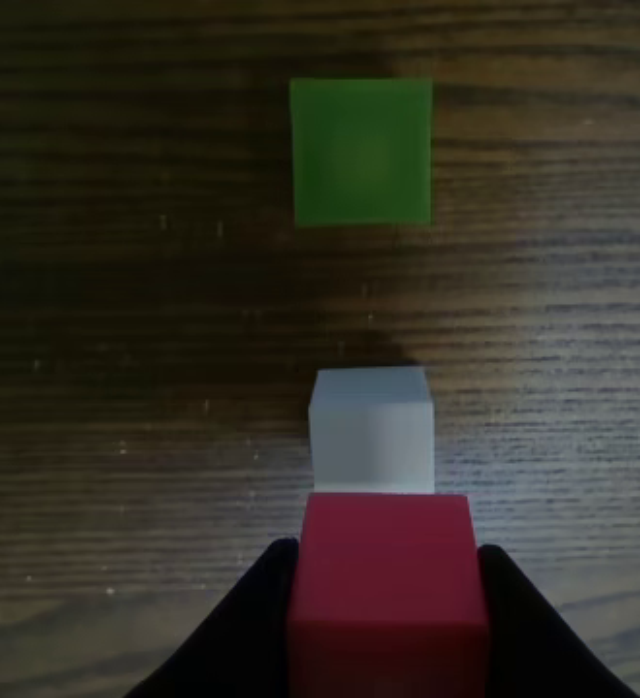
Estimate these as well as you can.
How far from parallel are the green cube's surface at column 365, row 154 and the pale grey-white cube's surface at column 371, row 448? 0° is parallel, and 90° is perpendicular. 8 deg
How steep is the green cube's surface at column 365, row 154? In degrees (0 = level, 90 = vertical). 1 deg
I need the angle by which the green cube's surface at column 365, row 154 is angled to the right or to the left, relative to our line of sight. 0 deg
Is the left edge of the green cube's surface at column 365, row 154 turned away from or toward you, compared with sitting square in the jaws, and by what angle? toward me by 5 deg
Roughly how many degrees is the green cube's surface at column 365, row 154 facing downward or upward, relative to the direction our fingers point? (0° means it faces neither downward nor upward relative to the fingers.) upward by 11 deg
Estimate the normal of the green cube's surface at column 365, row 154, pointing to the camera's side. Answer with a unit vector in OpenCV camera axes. x=-0.07, y=0.26, z=-0.96
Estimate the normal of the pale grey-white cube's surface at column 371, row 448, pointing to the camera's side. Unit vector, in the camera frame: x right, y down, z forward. x=-0.06, y=0.12, z=-0.99
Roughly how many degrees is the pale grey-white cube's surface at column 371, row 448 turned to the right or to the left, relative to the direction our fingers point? to the right by 6 deg
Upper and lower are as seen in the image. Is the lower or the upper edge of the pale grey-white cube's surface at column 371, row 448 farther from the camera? the lower edge
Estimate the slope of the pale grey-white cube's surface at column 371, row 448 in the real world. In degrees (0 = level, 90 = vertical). 8 deg
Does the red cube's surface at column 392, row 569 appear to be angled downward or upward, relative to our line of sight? upward
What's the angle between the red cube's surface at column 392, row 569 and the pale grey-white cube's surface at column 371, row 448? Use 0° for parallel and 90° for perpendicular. 69 deg
